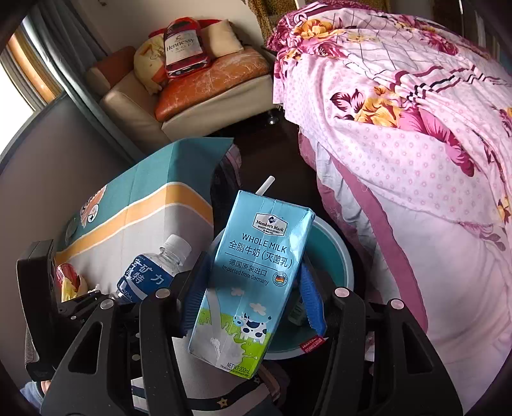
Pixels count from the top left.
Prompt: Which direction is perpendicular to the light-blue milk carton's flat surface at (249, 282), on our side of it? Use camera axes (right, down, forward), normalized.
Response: [-0.14, -0.14, -0.98]

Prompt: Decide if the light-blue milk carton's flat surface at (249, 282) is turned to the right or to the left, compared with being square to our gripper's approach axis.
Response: left

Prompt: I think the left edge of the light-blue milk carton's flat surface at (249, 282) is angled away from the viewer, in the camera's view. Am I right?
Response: yes

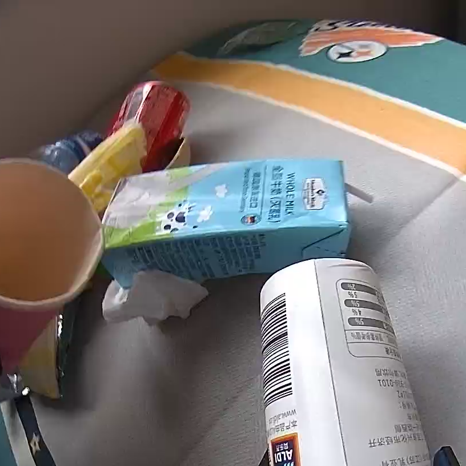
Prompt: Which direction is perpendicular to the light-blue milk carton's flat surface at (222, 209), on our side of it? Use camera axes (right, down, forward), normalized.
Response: [-0.15, -0.61, -0.78]

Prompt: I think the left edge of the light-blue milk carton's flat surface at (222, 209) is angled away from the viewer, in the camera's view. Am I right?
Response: yes

